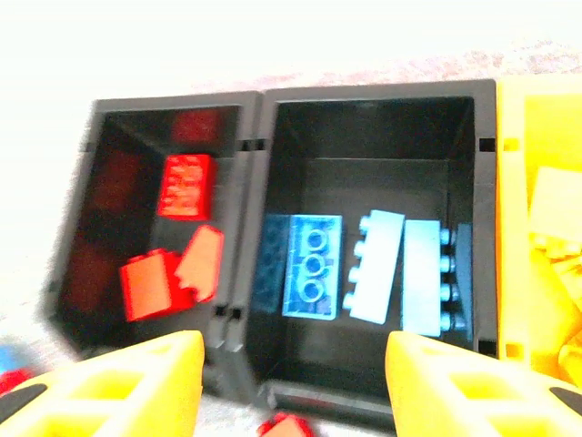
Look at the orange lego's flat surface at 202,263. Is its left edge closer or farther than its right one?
farther
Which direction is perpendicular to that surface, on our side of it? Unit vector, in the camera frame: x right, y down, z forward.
[-0.28, -0.22, -0.94]
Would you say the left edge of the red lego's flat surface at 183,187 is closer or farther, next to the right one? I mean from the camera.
farther
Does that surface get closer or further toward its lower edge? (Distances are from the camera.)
closer
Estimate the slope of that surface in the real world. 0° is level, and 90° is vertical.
6 degrees
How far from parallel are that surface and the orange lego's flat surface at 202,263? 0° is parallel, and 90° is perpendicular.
6 degrees
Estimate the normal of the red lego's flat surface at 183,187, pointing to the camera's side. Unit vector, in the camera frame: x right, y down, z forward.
[-0.18, -0.22, -0.96]
